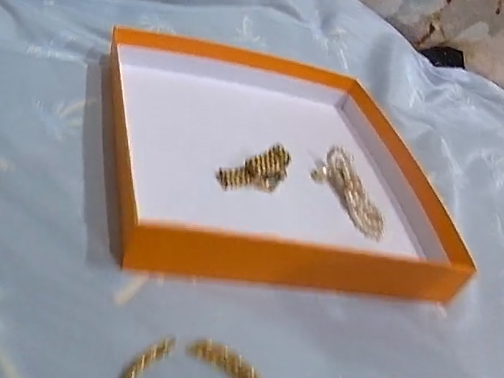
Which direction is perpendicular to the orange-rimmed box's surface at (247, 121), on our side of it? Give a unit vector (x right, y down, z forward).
x=0.36, y=-0.73, z=-0.58

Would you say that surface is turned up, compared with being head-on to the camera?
yes

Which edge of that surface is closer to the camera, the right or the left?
left

